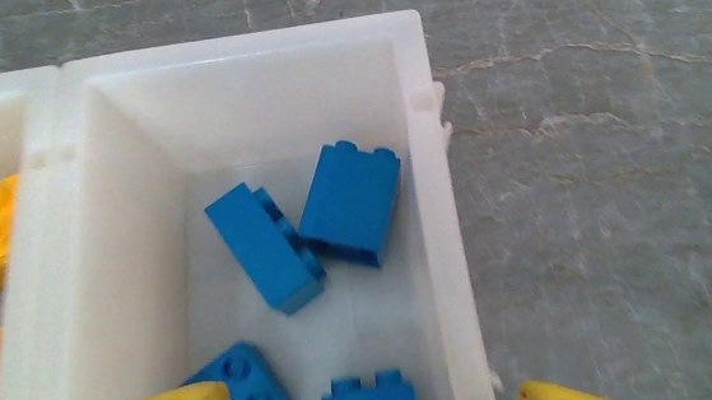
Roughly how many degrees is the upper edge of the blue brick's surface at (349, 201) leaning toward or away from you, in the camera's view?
20° away from me

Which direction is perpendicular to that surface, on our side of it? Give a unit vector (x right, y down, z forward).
[-0.07, -0.34, -0.94]

